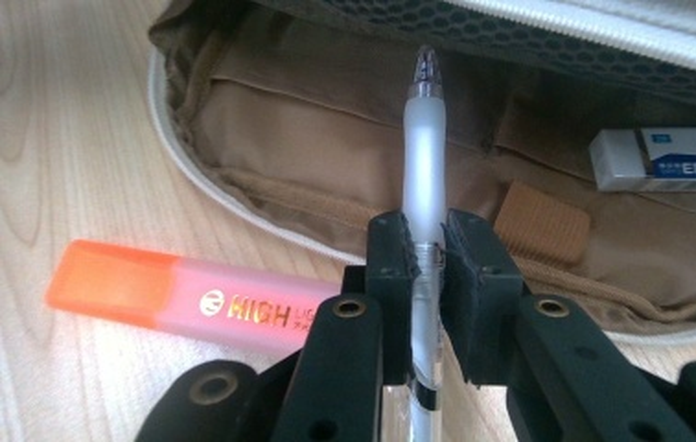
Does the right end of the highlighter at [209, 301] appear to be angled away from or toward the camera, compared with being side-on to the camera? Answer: toward
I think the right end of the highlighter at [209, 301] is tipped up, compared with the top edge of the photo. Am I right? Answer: nope
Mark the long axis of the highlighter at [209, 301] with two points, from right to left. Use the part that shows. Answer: [332, 324] and [55, 272]
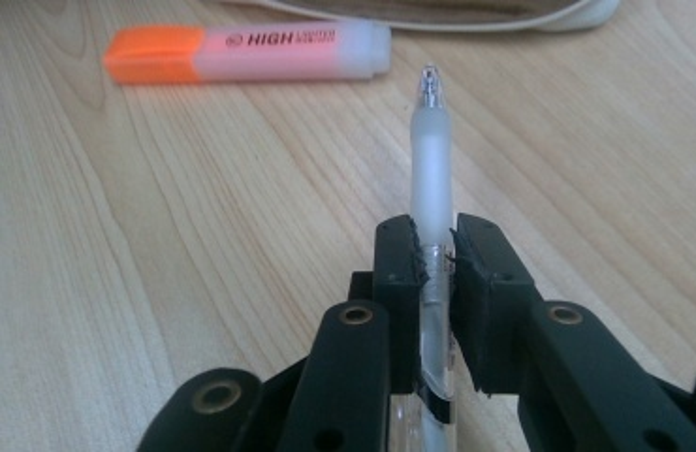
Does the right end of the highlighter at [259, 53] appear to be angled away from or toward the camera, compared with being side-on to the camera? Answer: toward
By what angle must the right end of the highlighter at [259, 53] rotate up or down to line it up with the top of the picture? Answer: turn it down by 3°
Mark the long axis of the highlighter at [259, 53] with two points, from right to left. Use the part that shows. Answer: [391, 47] and [103, 60]
